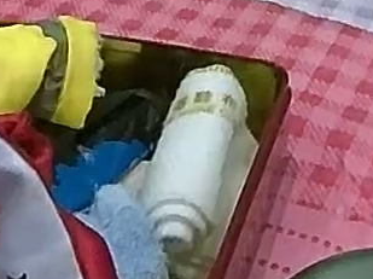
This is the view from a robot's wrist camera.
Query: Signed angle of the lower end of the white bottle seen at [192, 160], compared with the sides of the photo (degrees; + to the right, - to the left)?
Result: -15
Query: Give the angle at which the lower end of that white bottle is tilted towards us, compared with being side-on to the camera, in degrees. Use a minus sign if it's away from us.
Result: 38
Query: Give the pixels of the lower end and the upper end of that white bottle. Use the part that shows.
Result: [166, 255] and [218, 64]
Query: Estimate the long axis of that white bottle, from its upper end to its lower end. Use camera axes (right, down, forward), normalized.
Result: [-0.22, 0.76, -0.62]
